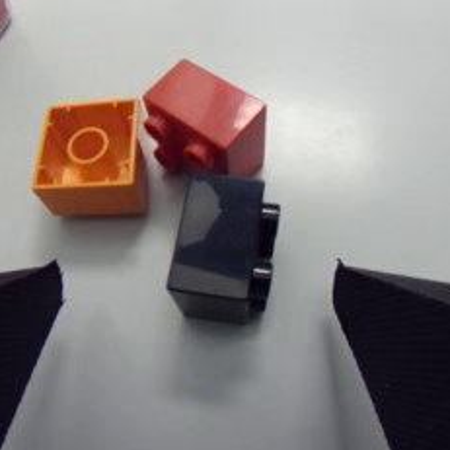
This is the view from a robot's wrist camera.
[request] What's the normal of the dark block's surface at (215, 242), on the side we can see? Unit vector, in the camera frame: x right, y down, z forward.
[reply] [-0.03, -0.38, -0.92]
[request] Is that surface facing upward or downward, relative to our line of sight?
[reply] up
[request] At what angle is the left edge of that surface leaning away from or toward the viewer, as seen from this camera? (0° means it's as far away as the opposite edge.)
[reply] away by 3 degrees
